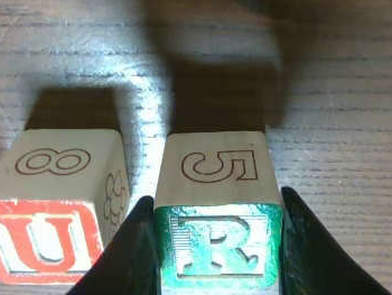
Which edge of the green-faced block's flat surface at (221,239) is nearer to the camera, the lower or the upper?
upper
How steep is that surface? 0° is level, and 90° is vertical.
10°
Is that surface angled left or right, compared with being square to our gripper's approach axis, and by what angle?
0°
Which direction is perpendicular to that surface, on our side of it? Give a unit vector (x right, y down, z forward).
[-0.04, 0.43, -0.90]
